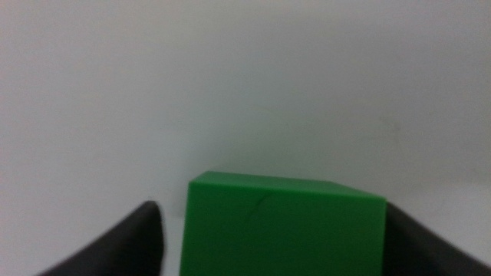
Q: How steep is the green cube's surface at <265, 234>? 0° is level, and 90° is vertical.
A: 1°
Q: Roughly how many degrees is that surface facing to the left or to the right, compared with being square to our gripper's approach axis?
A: Right by 3°
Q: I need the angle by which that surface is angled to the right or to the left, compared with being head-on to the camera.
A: Right by 6°
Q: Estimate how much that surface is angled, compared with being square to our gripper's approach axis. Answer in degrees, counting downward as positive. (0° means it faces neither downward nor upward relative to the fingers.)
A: -22
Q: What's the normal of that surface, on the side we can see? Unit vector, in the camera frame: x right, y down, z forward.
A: (0.04, -0.02, -1.00)
